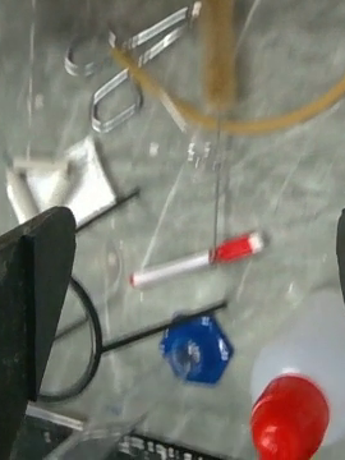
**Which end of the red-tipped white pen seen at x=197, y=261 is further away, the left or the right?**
the left end

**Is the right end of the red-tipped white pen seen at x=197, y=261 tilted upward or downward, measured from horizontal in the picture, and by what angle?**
upward by 18 deg

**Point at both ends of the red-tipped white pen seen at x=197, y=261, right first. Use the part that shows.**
x=264, y=240 and x=130, y=283

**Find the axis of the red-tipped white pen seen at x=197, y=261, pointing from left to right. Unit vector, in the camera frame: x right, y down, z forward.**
[0.80, -0.28, -0.53]

